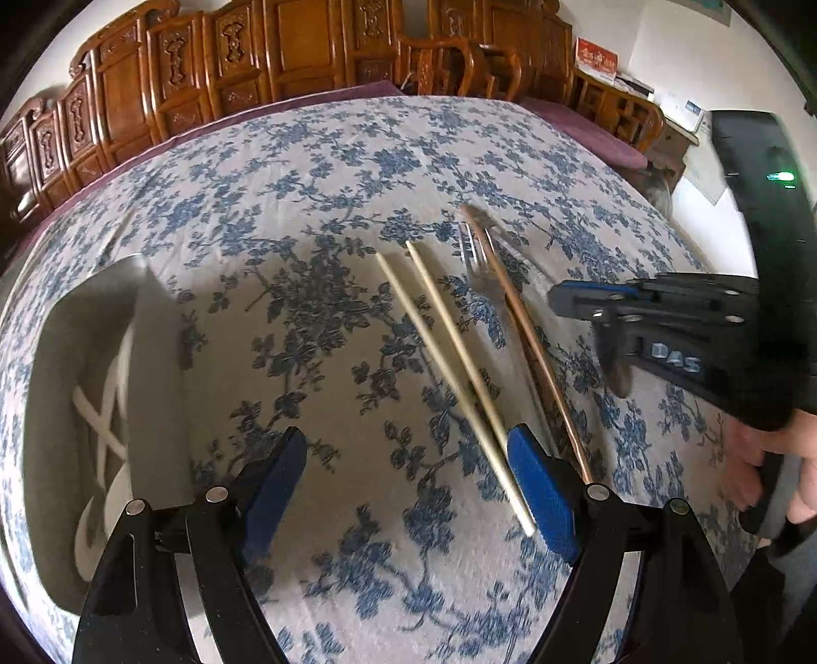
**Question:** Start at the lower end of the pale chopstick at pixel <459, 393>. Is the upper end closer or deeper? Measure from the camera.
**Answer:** deeper

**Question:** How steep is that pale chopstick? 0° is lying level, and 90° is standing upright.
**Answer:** 0°

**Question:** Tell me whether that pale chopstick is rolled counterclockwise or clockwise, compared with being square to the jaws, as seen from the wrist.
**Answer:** CCW

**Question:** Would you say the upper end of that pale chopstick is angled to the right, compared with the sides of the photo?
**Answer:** no

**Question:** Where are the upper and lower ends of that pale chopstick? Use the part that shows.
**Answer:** <377, 252> and <536, 533>

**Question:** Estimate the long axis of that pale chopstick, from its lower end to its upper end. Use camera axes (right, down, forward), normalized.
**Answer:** (-0.42, -0.77, 0.48)

